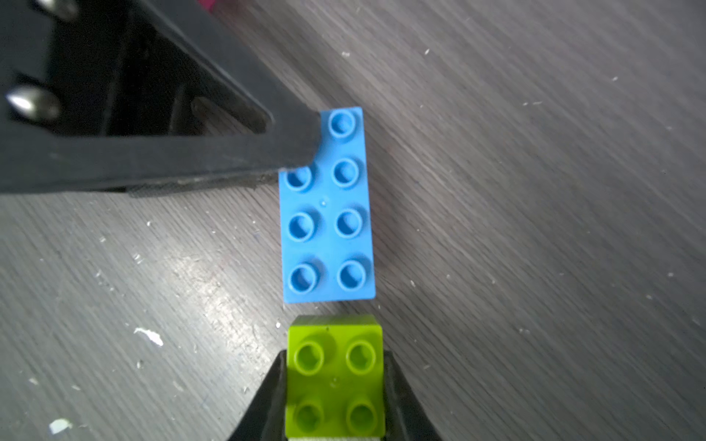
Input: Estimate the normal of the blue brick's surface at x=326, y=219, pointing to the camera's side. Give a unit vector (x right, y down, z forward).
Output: [0.01, -0.09, -1.00]
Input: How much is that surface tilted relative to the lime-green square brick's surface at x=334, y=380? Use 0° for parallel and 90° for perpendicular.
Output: 7 deg.
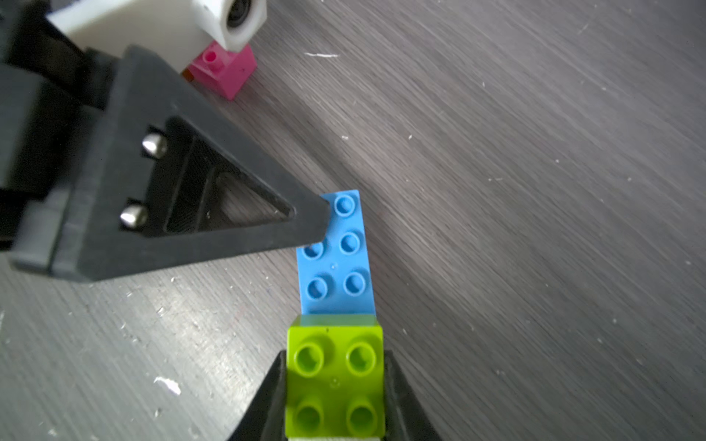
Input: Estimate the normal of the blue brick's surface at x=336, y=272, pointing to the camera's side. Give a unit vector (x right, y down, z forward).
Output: [0.01, -0.21, -0.98]
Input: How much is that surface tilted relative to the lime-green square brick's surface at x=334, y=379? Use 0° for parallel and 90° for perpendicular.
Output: 2 deg.
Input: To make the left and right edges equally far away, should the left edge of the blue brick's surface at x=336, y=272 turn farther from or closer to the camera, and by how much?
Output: Turn it closer to the camera by 3 deg.
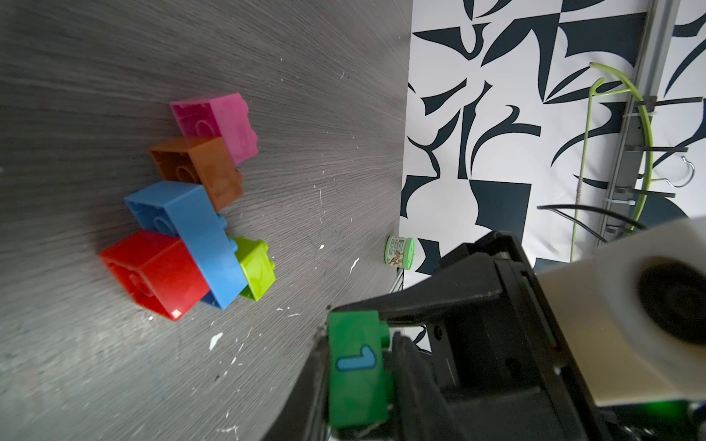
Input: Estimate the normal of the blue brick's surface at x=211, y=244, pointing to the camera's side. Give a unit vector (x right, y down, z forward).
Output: [0.91, 0.14, -0.39]
